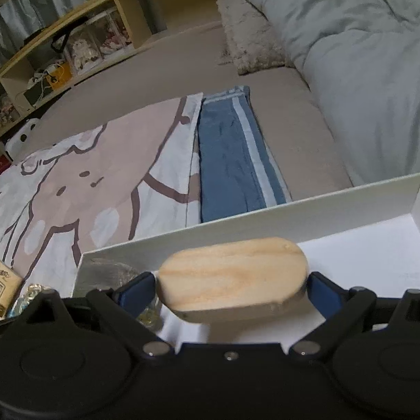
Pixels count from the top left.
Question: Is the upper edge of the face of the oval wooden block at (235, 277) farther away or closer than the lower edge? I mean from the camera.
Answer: farther away

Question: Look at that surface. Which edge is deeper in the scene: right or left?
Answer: left

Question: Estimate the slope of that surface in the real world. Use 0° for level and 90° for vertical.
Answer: 9 degrees

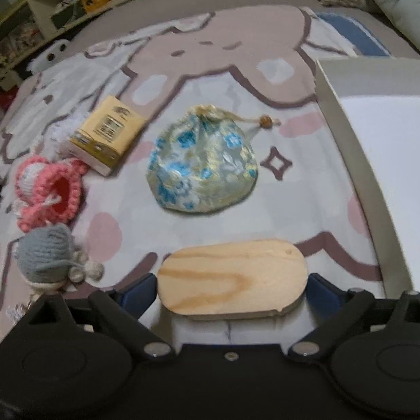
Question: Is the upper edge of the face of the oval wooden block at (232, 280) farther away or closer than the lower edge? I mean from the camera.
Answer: farther away

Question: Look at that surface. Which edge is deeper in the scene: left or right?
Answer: left

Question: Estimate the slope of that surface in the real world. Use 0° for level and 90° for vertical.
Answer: 4 degrees

